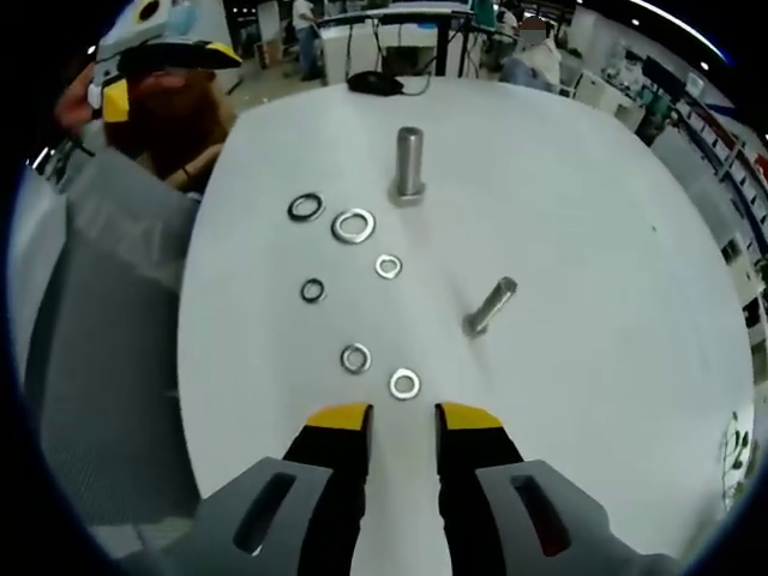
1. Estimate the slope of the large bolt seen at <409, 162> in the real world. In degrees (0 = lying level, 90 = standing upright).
88 degrees
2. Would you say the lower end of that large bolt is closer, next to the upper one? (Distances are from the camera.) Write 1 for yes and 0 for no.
0
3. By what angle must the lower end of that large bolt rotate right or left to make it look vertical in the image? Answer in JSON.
{"turn": "none", "degrees": 0}
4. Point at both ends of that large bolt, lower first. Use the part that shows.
<409, 198> and <409, 126>
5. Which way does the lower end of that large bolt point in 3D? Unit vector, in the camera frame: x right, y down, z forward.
(0.07, 0.47, 0.88)
